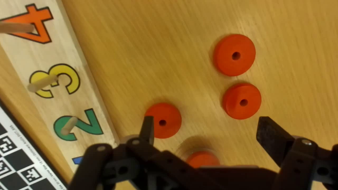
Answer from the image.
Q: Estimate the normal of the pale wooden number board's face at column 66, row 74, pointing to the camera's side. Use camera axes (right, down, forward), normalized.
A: (0.09, 0.34, -0.93)
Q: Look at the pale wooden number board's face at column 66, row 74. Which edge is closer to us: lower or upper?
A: Upper
